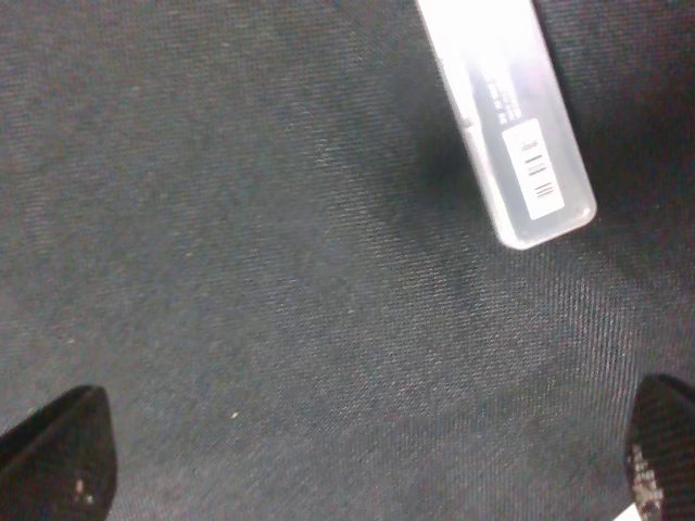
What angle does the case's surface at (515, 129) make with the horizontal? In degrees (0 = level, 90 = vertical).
2°

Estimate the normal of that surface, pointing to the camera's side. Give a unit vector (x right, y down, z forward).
(0.06, 0.27, -0.96)

